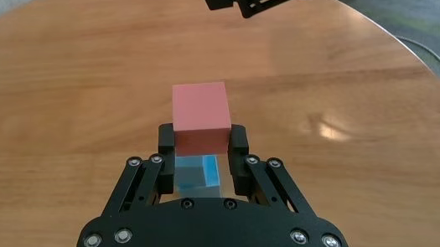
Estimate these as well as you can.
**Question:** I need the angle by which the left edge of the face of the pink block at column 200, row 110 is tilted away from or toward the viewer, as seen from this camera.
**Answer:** 0°

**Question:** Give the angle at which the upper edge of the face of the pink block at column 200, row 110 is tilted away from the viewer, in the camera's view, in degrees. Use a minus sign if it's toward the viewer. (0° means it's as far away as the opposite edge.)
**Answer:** 34

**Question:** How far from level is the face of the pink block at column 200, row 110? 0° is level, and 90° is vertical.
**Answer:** 5°

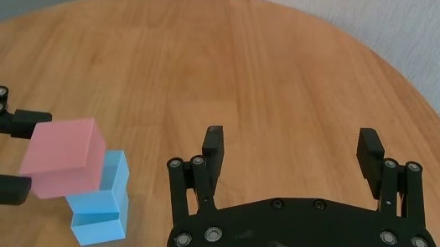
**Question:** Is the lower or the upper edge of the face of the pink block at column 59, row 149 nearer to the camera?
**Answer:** the lower edge

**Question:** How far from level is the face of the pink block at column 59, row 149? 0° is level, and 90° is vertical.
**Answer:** 5°

